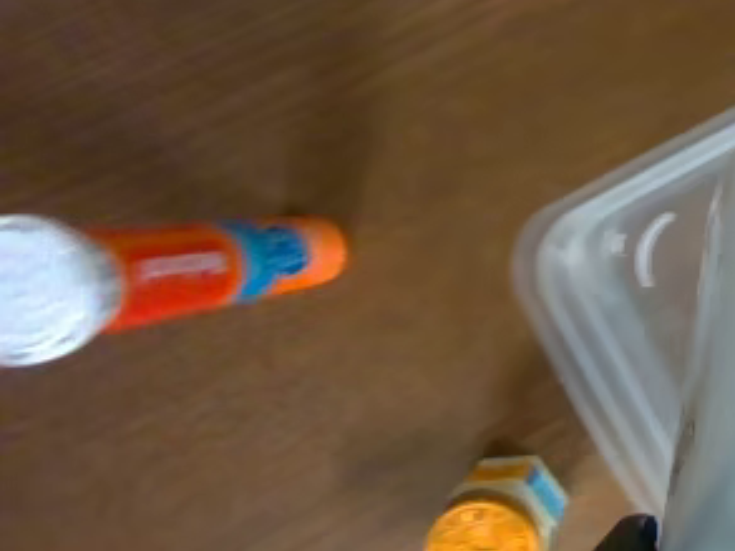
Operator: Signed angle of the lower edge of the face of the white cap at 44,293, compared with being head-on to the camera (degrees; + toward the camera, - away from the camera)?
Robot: -10
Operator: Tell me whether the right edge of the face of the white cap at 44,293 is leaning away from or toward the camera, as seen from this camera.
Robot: Toward.
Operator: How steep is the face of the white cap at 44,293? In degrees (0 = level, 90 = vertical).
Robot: 2°.
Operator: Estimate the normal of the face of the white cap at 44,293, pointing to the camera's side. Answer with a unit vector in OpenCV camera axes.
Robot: [-0.37, 0.12, -0.92]
